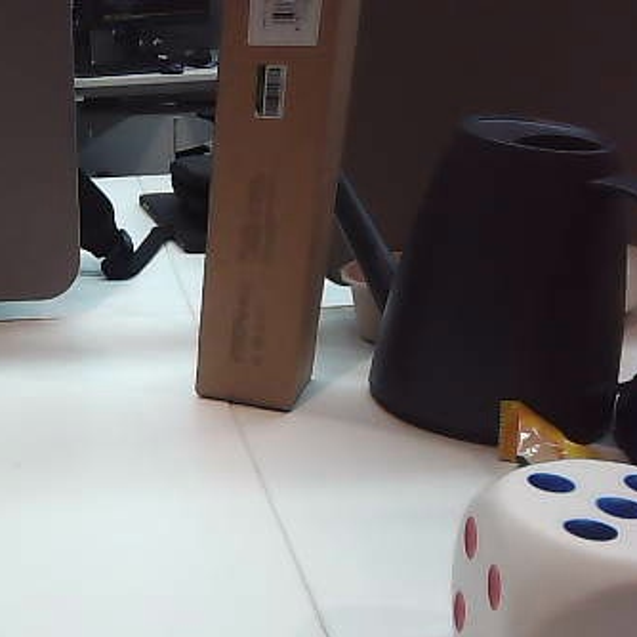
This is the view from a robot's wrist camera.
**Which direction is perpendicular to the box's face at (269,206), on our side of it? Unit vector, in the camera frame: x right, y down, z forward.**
x=-0.25, y=0.23, z=-0.94

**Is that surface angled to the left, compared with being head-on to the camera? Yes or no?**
Yes

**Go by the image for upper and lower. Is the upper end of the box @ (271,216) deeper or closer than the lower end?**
Closer

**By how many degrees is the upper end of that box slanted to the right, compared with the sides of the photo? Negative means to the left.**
5

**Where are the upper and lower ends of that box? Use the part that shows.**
(290,0) and (253,406)

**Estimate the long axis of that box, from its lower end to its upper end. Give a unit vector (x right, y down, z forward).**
x=0.09, y=-0.96, z=-0.26

